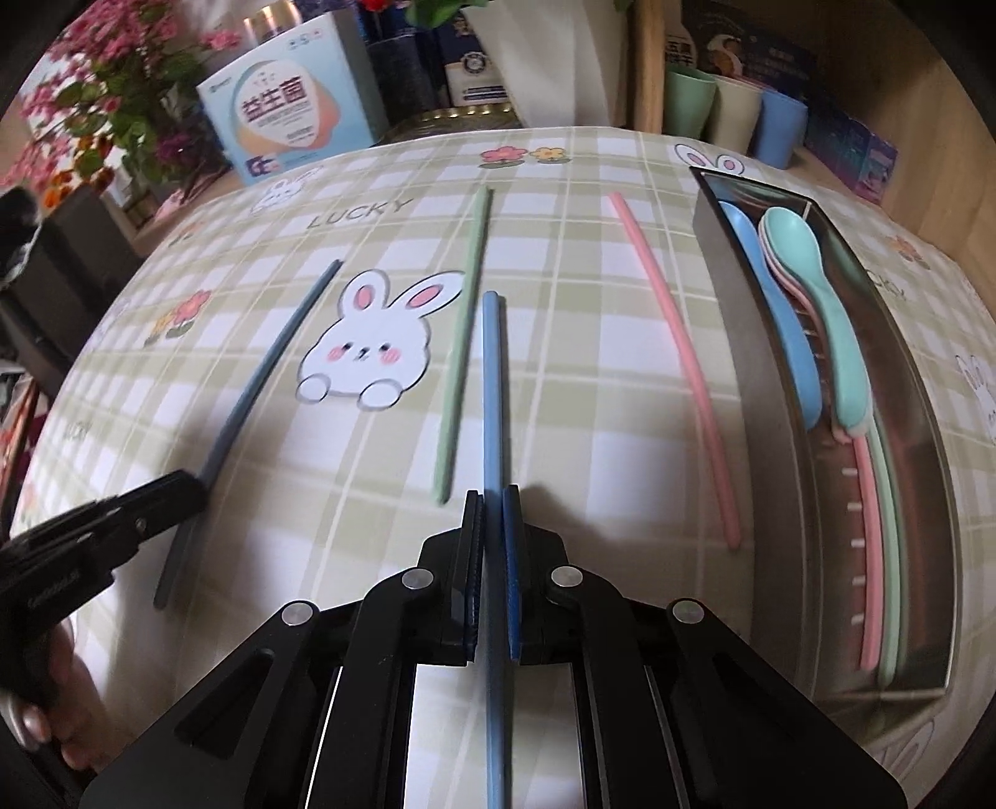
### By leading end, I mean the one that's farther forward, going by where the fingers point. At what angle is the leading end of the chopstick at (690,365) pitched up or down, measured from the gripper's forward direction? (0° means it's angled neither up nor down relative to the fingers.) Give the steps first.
Ends: upper (614,192); lower (735,549)
Axis, lower to upper (right, down, forward): (-0.01, -0.85, 0.53)
Fingers: (-0.02, -0.23, 0.97)
Result: 45° up

